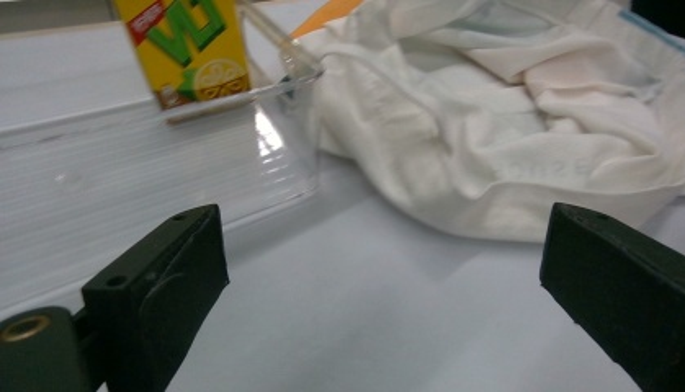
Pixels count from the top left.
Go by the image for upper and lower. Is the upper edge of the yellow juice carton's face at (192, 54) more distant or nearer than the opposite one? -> nearer
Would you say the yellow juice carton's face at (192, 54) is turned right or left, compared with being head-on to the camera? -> right
